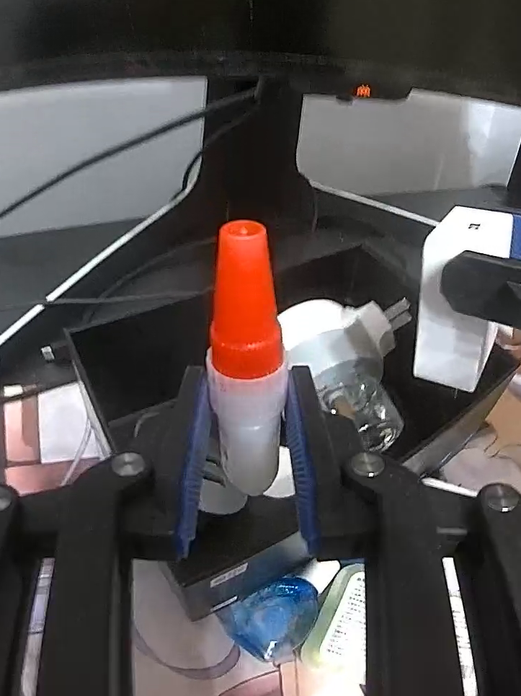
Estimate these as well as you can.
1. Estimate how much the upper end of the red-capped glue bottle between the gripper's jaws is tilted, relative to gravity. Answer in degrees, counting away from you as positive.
13
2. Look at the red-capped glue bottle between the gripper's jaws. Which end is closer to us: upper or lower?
the upper end
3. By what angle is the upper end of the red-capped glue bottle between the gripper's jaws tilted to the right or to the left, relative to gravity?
7 degrees to the left
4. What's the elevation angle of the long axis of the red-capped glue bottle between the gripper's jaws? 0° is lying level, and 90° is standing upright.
75 degrees
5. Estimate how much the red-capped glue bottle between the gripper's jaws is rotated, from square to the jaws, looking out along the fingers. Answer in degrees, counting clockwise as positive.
-2
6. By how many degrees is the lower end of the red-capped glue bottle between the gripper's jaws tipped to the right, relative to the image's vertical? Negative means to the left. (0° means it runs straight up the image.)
2
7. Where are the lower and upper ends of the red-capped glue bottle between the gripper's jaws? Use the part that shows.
250,495 and 242,220
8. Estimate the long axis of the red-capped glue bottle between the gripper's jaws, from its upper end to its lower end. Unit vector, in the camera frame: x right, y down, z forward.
[0.01, 0.85, 0.52]
